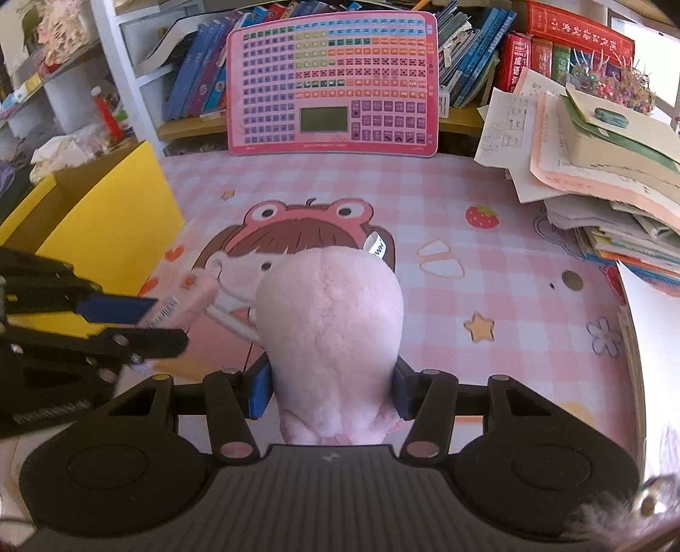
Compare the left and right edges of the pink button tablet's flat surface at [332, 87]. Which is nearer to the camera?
The right edge.
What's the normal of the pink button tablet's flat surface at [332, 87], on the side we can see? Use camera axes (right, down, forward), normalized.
[-0.23, 0.41, -0.88]
